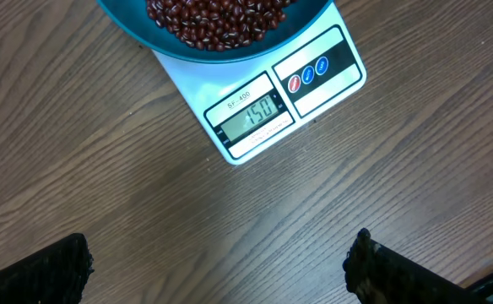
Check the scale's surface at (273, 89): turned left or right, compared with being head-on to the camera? Right
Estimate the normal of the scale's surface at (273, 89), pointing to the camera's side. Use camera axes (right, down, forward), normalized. x=0.15, y=0.26, z=-0.95
